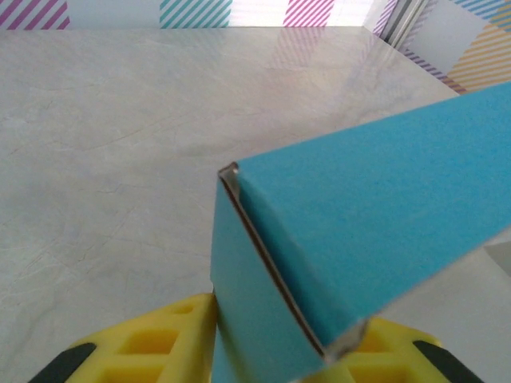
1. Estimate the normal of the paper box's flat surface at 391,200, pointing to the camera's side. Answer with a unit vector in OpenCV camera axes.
[0.08, -0.67, -0.74]
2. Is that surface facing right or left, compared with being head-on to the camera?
Right
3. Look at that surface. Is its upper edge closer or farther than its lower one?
Farther
